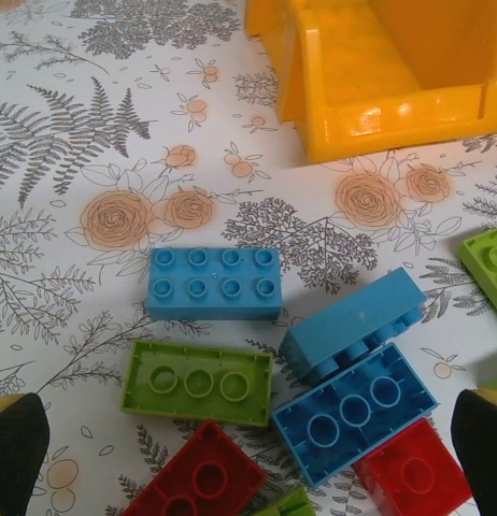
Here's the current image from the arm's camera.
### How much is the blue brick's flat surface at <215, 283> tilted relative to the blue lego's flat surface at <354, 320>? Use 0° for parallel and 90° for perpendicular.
2 degrees

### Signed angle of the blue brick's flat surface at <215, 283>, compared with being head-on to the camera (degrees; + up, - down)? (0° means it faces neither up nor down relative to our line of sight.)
22

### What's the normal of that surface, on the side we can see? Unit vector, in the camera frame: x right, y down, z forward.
[0.05, -0.42, -0.90]

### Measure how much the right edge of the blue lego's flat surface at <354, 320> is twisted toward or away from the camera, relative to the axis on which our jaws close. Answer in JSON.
{"direction": "away", "degrees": 3}

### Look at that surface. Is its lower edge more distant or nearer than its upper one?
nearer

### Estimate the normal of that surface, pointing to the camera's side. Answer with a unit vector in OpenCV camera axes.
[0.06, -0.46, -0.89]

